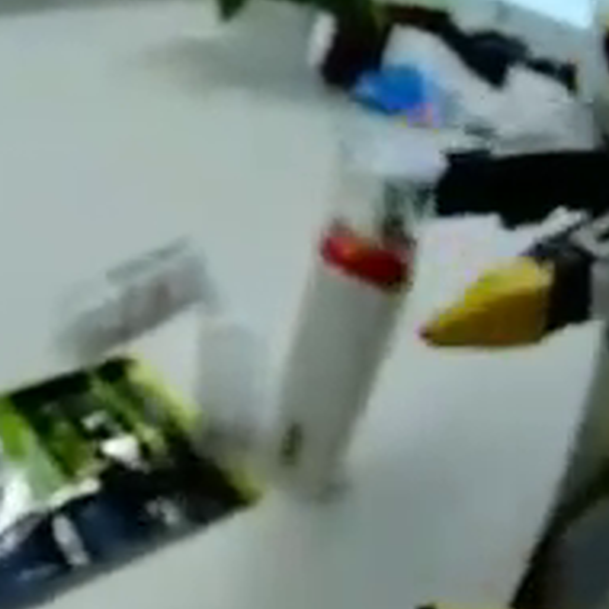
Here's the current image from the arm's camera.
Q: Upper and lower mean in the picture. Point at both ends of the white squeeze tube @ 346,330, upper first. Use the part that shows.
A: 390,164 and 289,492
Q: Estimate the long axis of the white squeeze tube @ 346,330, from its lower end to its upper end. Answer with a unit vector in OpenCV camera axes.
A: [0.24, -0.87, -0.43]
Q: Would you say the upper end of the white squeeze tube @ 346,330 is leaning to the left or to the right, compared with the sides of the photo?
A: Right.
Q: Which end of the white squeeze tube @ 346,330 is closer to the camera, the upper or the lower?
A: Upper.
